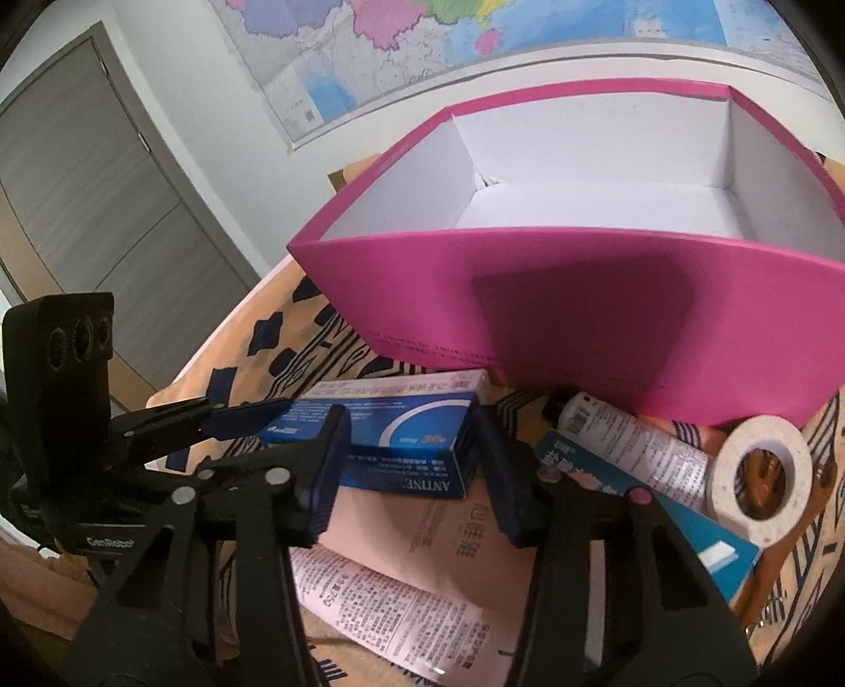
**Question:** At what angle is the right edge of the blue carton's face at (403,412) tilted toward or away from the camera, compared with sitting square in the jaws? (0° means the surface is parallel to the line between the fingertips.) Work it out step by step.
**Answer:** Normal (right, down, forward): [-0.31, -0.85, -0.42]
Line between the fingertips: [1.00, 0.00, 0.04]
Result: Toward the camera by 19°

